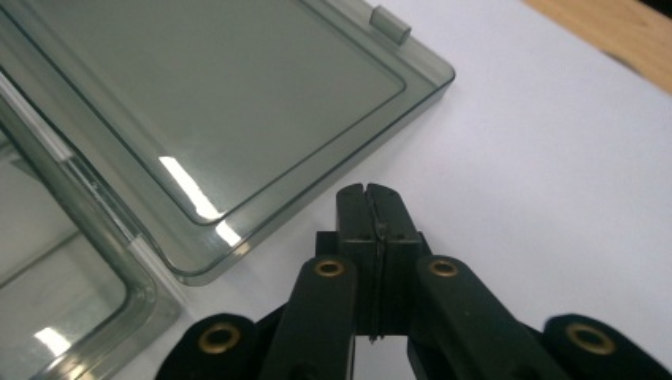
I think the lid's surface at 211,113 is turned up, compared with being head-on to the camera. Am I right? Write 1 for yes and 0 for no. 1
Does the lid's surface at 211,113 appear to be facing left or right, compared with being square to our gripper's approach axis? Right.
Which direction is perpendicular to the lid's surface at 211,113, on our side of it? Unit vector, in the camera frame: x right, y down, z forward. [0.13, -0.42, -0.90]
